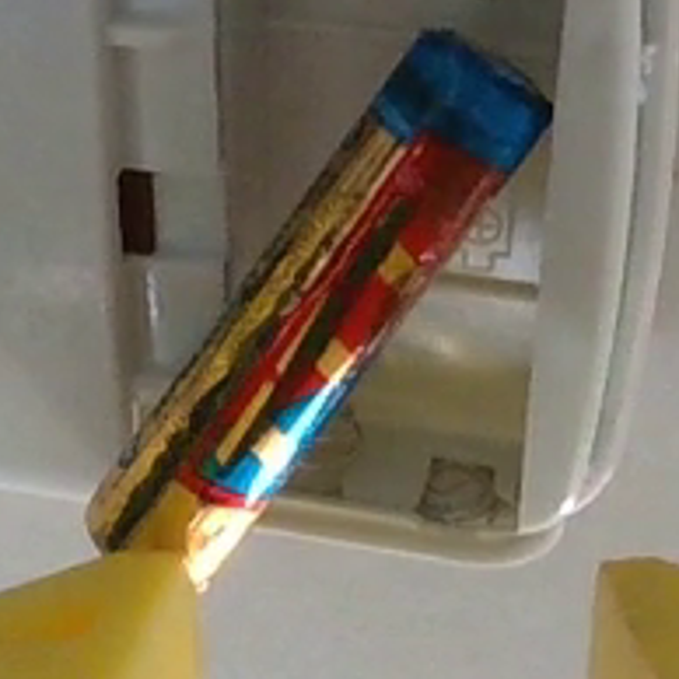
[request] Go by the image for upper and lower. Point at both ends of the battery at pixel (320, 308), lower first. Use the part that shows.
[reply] (135, 571) and (496, 57)
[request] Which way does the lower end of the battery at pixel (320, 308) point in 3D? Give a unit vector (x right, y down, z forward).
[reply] [-0.56, 0.78, 0.29]
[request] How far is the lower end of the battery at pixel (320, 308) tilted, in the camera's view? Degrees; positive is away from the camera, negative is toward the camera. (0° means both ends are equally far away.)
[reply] 17
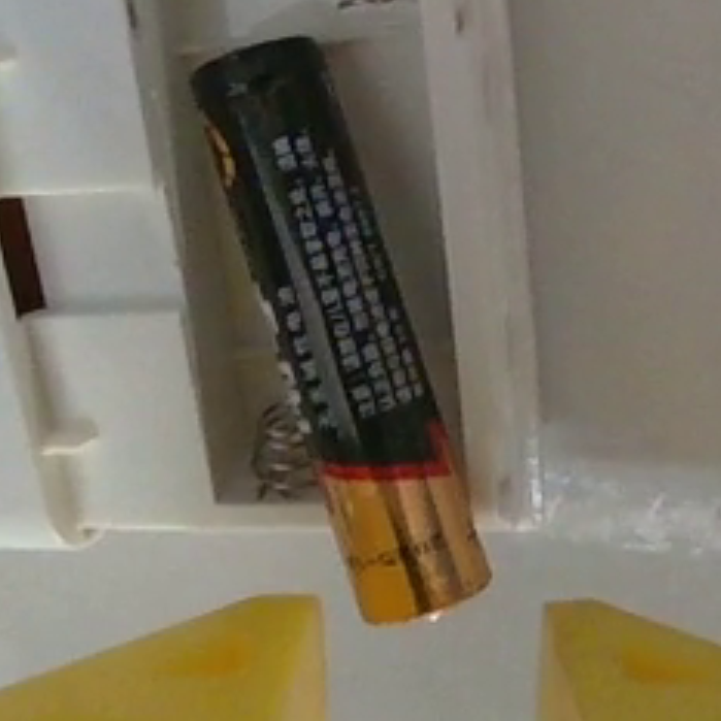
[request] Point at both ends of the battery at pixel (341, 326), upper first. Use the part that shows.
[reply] (253, 44) and (433, 615)
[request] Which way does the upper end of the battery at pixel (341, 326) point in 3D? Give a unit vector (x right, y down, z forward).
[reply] [-0.30, -0.93, -0.21]
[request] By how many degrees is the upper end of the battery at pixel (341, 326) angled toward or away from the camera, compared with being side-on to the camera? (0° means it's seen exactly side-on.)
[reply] 11 degrees toward.
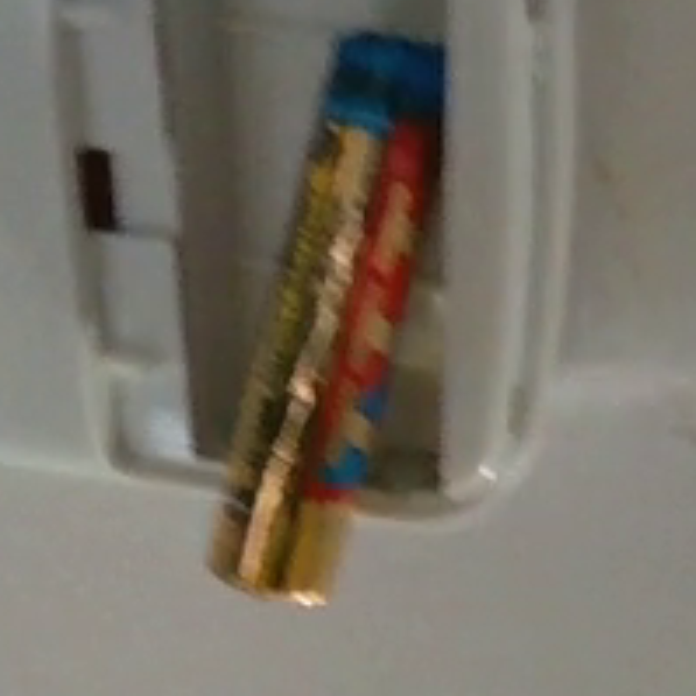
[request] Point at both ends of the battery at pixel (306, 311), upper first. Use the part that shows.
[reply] (375, 30) and (238, 591)
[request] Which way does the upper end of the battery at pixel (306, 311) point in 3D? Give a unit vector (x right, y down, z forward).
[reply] [0.24, -0.93, -0.29]
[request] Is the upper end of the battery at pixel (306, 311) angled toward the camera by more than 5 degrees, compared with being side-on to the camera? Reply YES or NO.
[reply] YES
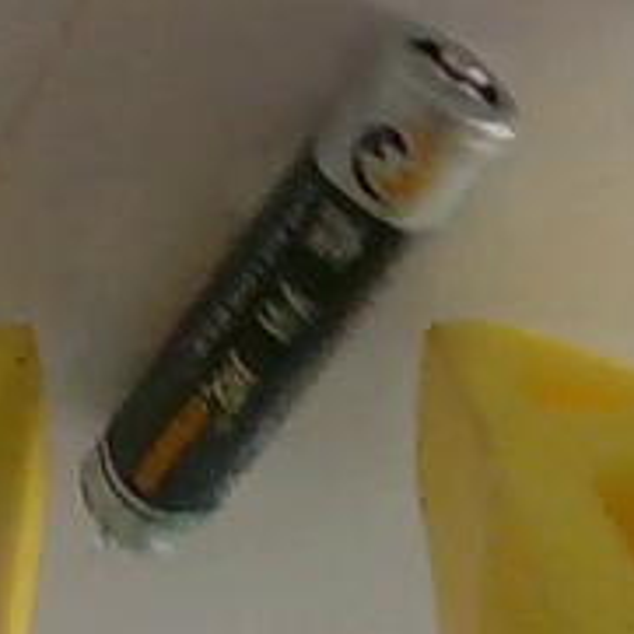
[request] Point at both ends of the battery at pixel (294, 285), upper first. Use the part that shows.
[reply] (468, 50) and (106, 537)
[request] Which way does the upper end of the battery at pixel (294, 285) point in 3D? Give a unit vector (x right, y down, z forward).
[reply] [0.53, -0.67, -0.52]
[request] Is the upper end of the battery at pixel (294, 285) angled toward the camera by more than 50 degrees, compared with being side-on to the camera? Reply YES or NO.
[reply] NO
